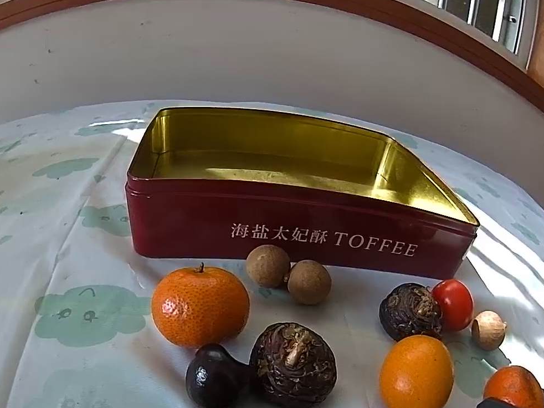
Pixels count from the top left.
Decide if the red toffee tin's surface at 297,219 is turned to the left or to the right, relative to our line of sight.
to the right

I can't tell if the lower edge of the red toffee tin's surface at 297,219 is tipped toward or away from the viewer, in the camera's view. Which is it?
away from the viewer

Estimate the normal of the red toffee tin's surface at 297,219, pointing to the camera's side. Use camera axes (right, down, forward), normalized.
[0.14, 0.47, -0.87]

